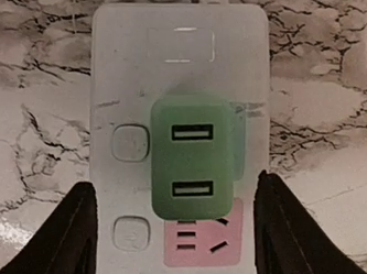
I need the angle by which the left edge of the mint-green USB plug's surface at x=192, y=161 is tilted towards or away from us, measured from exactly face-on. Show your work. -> Normal (right, down, forward): x=0.02, y=0.11, z=-0.99
Result: towards us by 3°
